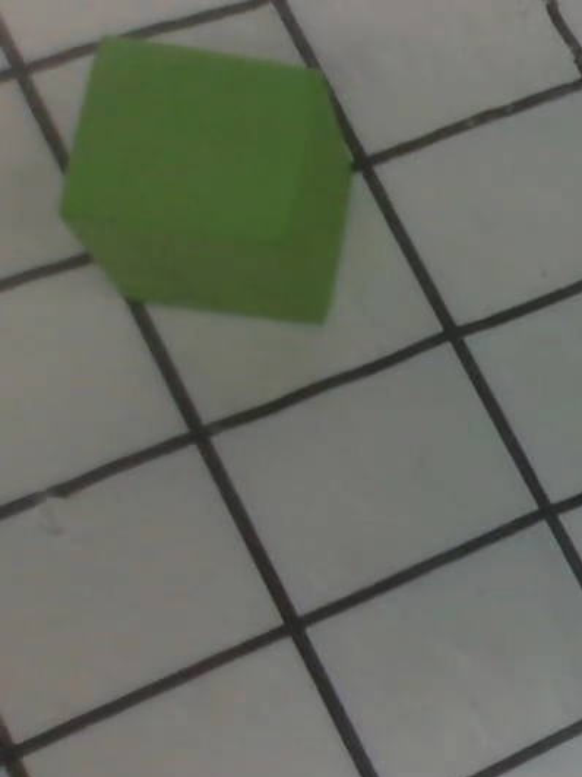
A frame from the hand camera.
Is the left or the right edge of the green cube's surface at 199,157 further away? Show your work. Normal (right, down, forward): (-0.17, -0.34, -0.92)
Result: the left edge
